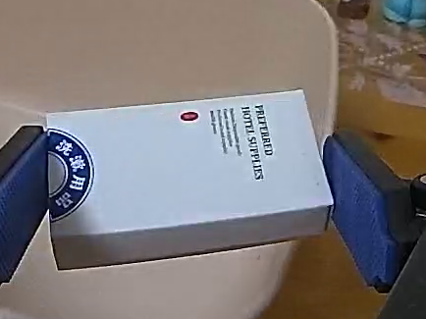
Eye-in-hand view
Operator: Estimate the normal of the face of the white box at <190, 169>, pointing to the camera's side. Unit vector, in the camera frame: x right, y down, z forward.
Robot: x=0.07, y=-0.50, z=-0.87
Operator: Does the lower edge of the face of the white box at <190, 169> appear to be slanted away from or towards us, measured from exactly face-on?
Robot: Towards.
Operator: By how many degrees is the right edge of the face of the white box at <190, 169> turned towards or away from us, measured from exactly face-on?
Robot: Away by 3 degrees.
